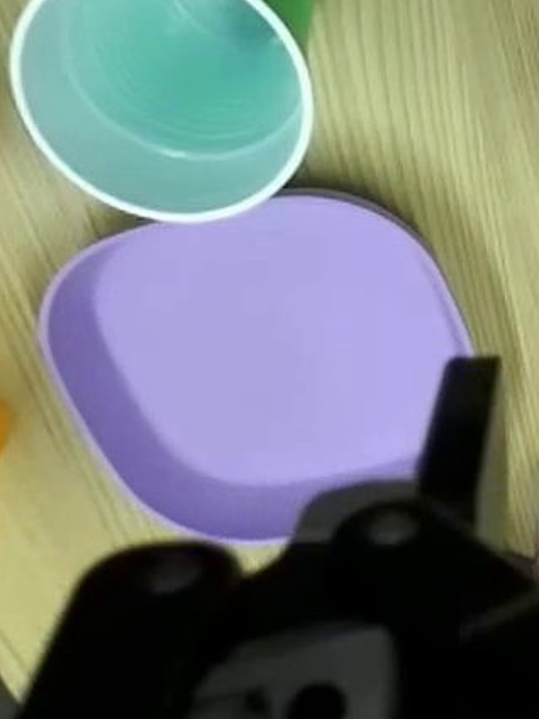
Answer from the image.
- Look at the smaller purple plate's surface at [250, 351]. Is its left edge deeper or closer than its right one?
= Deeper
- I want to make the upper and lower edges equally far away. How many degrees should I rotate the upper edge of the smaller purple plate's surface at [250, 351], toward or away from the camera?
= Turn it 35 deg away from the camera
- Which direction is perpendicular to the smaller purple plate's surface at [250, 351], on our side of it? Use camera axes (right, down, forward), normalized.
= x=-0.21, y=0.57, z=-0.80
